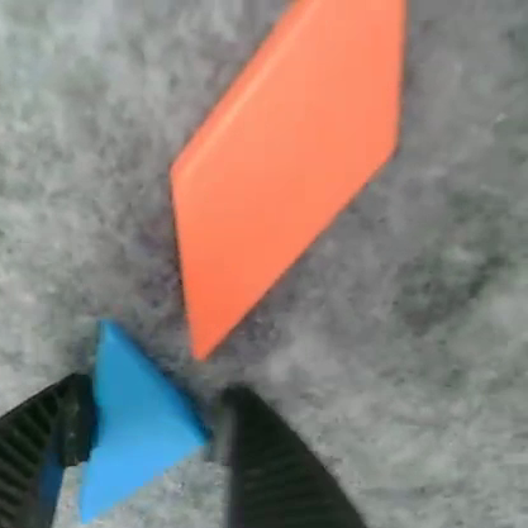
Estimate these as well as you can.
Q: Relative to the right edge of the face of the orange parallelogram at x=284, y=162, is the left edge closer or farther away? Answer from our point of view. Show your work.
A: Normal (right, down, forward): (0.21, 0.40, -0.89)
Result: Closer.
